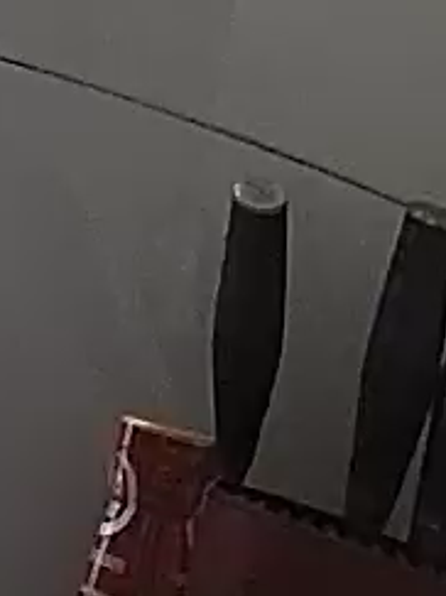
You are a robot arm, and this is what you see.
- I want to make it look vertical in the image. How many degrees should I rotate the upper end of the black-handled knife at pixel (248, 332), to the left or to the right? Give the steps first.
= Ends: upper (260, 183); lower (232, 482)
Result: Turn it 5° left
